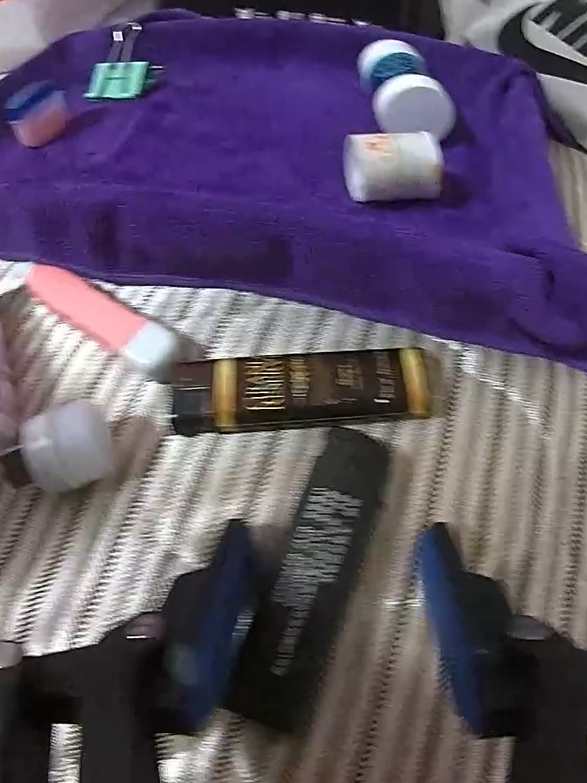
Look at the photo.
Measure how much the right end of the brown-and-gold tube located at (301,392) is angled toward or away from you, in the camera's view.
1 deg away
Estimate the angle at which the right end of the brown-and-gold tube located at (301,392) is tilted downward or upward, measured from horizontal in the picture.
3 deg up
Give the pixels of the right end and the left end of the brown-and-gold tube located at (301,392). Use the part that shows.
(435,386) and (167,400)
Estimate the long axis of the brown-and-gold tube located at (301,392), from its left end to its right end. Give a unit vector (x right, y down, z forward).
x=1.00, y=-0.05, z=0.01
